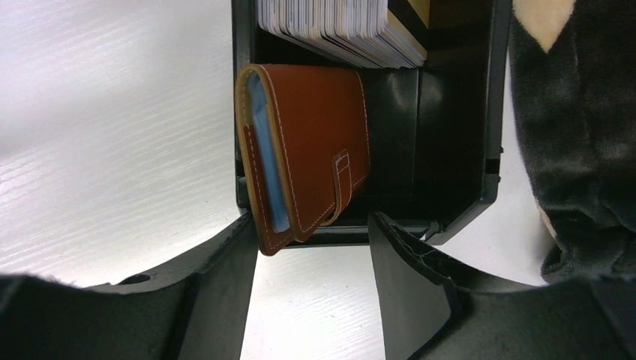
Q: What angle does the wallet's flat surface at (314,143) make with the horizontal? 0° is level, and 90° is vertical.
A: 55°
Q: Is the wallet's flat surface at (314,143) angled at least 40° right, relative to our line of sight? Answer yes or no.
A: Yes
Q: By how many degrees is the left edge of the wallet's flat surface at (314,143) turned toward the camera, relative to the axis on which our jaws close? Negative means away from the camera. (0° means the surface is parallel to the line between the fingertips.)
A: 58
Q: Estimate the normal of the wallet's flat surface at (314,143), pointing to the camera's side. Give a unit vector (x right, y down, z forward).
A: x=0.85, y=-0.06, z=-0.53
